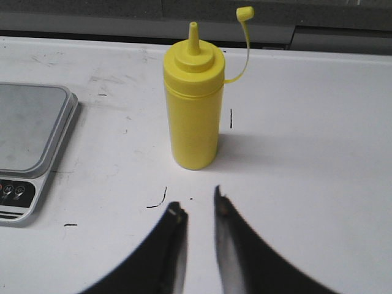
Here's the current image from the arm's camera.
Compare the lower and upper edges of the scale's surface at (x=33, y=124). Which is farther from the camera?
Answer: the upper edge
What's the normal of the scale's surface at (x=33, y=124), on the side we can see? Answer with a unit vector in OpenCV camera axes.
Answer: (0.03, -0.51, -0.86)
